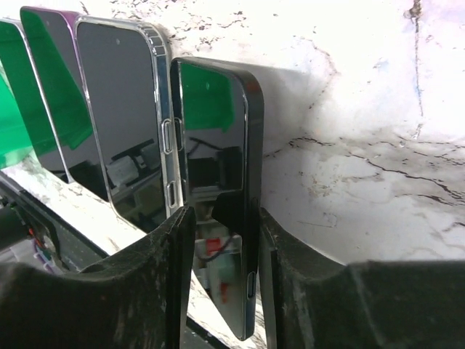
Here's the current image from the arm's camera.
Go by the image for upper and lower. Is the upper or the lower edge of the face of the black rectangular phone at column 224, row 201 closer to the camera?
The upper edge.
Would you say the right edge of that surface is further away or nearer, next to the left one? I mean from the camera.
Nearer.
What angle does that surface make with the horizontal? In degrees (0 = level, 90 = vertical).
11 degrees.
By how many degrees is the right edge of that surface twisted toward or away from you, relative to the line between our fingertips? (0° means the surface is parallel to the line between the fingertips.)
45 degrees toward me.
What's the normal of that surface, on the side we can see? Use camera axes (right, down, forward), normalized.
(-0.72, 0.26, -0.65)
